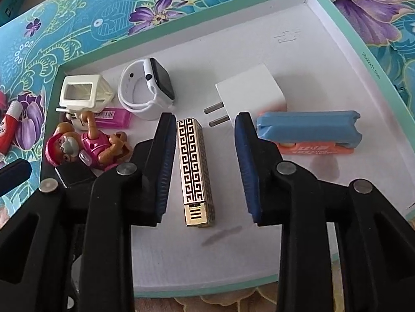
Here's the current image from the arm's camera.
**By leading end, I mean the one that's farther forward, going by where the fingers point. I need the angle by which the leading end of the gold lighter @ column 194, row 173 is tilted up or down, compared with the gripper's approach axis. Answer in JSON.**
{"direction": "up", "degrees": 35}

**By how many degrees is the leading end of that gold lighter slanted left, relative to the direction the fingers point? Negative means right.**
9

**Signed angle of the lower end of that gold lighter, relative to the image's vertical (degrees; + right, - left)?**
7

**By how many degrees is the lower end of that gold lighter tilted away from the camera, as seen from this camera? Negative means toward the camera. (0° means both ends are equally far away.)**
-15

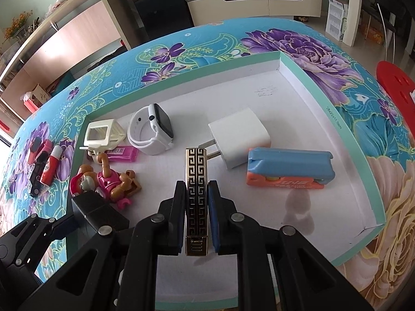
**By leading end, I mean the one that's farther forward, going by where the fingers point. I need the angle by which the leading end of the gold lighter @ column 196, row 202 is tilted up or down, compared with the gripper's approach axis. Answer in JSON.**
{"direction": "up", "degrees": 58}

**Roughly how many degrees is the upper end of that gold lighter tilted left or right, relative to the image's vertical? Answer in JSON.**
{"direction": "none", "degrees": 0}

